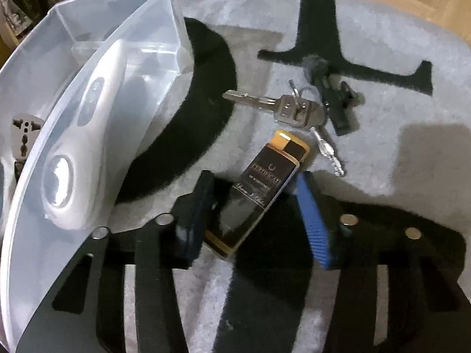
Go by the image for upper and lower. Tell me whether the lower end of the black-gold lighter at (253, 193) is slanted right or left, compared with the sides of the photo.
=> Left
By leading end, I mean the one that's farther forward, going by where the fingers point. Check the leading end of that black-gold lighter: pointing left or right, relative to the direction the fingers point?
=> Right
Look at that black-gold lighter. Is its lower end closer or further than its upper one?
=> Closer
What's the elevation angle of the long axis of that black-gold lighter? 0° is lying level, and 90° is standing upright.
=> 0 deg
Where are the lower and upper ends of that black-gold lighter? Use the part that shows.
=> (212, 249) and (292, 134)
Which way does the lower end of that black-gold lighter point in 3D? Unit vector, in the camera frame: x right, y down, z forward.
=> (-0.58, 0.79, -0.19)
